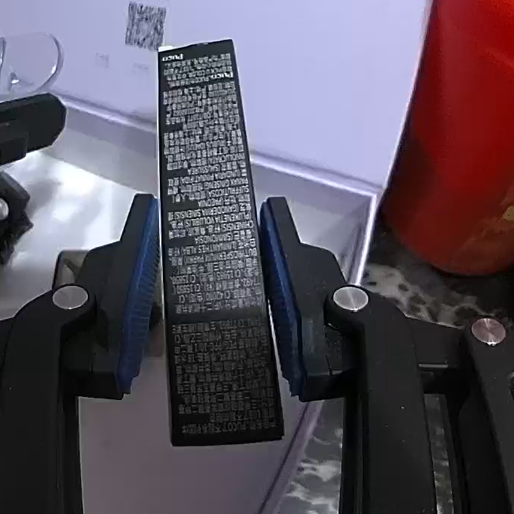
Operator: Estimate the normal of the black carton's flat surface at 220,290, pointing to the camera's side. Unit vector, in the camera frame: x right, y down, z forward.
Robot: x=-0.06, y=-0.30, z=-0.95
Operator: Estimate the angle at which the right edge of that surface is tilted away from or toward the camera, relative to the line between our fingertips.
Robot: toward by 9°
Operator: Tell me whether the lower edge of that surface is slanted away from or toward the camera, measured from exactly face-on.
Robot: toward
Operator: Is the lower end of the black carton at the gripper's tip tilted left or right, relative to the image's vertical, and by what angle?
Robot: right by 4°
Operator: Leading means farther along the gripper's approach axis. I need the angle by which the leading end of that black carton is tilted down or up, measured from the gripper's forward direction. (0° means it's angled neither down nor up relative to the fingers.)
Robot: up by 35°
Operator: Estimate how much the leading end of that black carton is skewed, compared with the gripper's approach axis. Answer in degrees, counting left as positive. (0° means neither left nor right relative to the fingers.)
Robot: 5
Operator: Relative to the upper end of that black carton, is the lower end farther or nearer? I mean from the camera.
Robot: nearer
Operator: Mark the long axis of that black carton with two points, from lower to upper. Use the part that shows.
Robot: 225,446 and 196,42
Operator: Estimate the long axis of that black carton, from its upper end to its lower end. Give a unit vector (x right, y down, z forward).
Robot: x=0.12, y=0.94, z=-0.31
